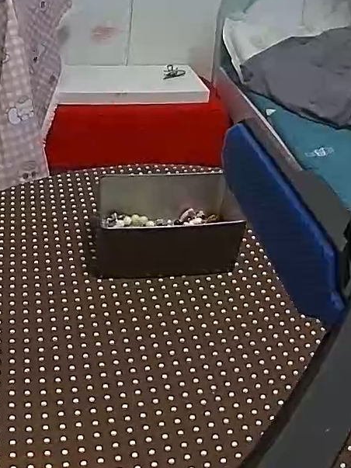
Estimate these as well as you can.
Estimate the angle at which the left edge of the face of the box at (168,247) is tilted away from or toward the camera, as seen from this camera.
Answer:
12° toward
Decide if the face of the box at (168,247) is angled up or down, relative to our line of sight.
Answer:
down
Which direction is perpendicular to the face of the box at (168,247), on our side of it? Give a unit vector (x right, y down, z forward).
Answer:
x=0.17, y=0.63, z=-0.76
